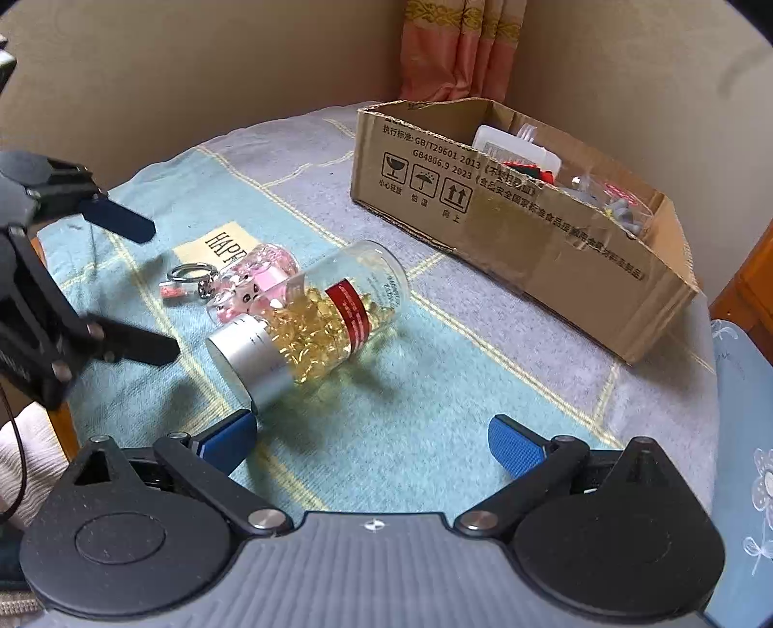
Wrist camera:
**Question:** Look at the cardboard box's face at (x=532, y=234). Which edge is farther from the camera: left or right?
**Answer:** the left edge

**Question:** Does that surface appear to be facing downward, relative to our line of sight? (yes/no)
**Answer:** yes

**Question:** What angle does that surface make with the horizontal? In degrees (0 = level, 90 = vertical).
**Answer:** 89 deg

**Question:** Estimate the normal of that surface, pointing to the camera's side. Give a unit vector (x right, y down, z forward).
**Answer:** (-0.58, 0.52, -0.63)

